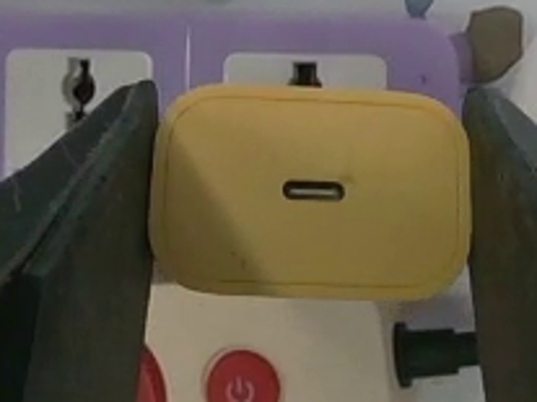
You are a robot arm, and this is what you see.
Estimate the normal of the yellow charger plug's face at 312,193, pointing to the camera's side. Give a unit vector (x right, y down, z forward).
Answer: x=-0.05, y=-0.11, z=-0.99
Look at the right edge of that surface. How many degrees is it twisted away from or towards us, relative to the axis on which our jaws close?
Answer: 0°
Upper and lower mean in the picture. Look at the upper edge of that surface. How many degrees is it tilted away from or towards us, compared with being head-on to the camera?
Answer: 7° away
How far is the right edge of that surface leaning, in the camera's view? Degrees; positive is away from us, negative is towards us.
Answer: 0
